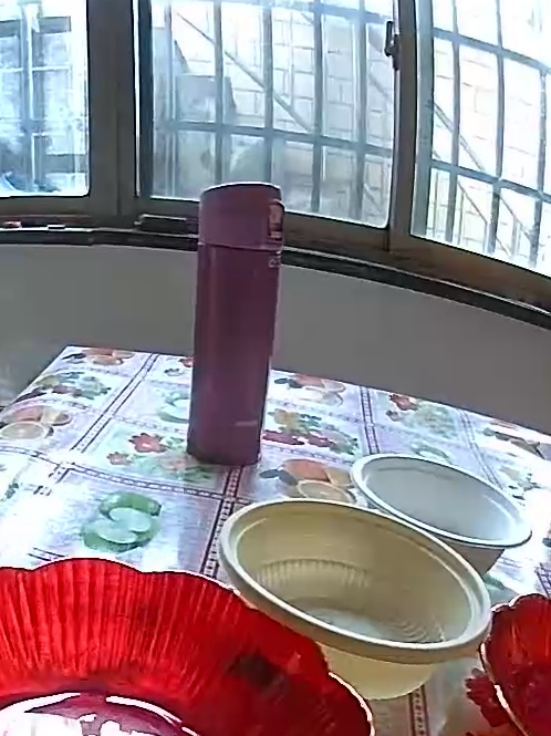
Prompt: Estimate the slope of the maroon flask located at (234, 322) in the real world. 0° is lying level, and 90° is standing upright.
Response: 88 degrees

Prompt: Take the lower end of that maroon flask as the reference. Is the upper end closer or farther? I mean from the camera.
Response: closer

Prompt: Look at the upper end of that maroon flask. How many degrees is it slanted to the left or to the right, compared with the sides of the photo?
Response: right by 5 degrees

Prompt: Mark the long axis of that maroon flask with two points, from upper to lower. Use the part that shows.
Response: (244, 181) and (218, 464)

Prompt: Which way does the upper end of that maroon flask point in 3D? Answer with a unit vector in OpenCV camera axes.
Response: x=0.16, y=-0.95, z=-0.26

